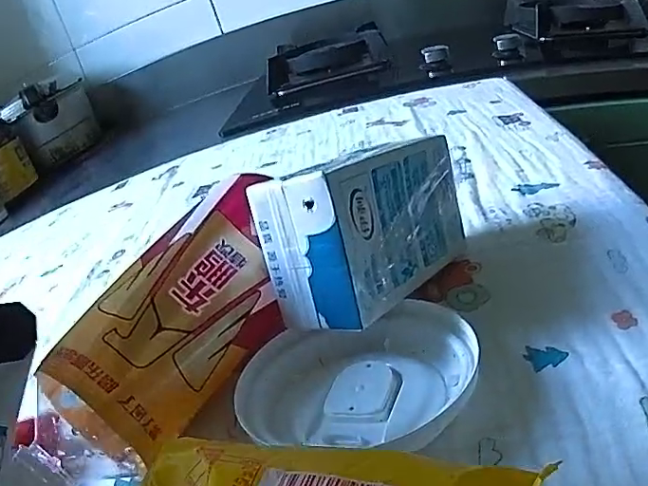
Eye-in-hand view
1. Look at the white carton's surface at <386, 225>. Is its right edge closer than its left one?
no
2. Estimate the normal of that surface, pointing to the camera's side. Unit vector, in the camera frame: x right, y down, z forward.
[0.78, -0.06, -0.63]
